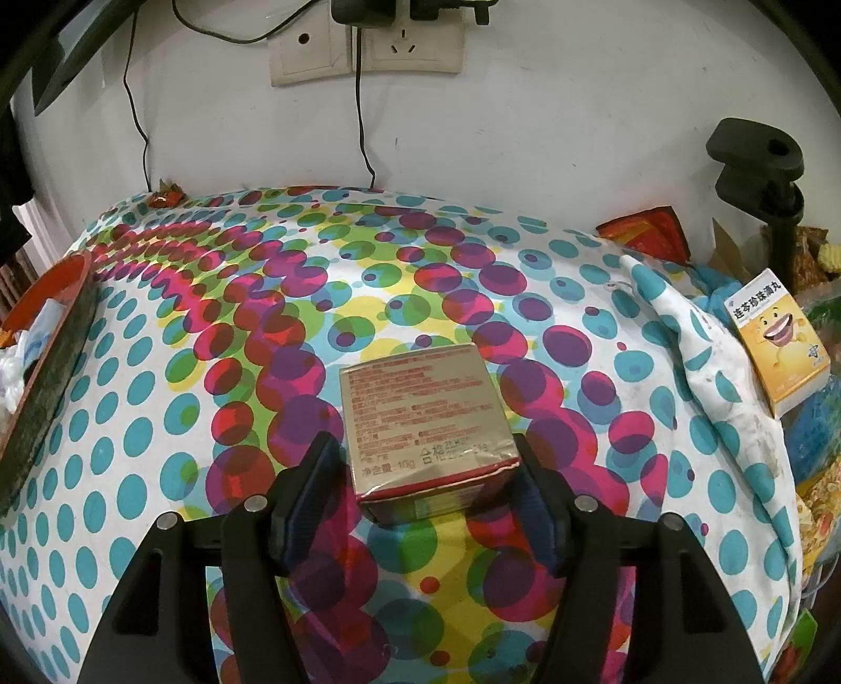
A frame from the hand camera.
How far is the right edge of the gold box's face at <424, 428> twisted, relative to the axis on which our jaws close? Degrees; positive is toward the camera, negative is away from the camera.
0
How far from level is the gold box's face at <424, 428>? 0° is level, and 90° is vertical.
3°.
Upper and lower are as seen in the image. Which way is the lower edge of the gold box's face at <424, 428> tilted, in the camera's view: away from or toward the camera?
Toward.
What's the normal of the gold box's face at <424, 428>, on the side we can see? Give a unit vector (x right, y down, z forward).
(0.01, -0.60, -0.80)
